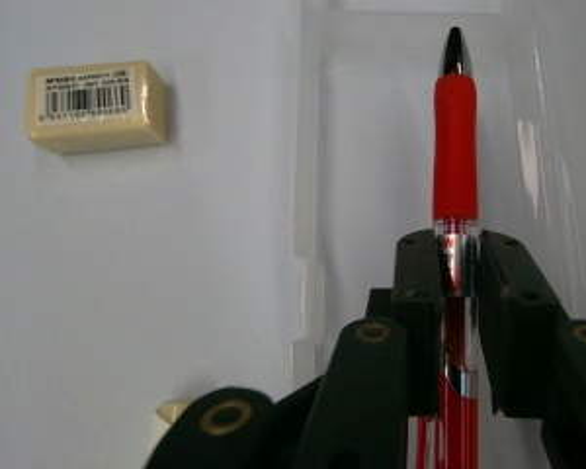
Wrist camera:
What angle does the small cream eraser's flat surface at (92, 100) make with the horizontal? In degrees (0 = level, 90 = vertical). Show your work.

Normal (right, down, forward): x=-0.18, y=-0.17, z=-0.97
Up: x=-0.19, y=-0.24, z=-0.95
Result: 4°

